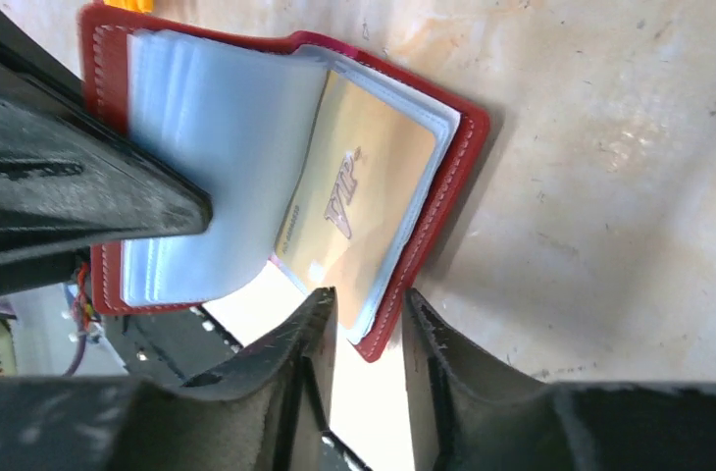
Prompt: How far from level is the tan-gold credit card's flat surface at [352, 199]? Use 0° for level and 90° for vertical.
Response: 2°

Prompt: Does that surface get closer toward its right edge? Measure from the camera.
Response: yep

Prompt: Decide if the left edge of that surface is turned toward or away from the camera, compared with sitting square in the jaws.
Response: away

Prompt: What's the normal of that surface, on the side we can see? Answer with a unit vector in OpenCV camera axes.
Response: [-0.66, 0.15, -0.74]

